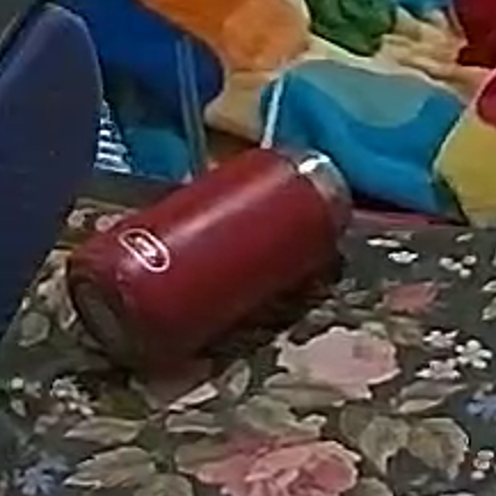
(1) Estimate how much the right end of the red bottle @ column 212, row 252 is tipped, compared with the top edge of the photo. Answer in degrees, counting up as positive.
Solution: 32
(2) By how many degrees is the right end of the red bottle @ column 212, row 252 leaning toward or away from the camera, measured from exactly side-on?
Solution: 27 degrees away
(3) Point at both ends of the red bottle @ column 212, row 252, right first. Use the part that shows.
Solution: column 339, row 172 and column 85, row 330
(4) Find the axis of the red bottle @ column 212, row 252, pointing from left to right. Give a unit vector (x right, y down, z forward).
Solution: [0.73, -0.49, 0.47]
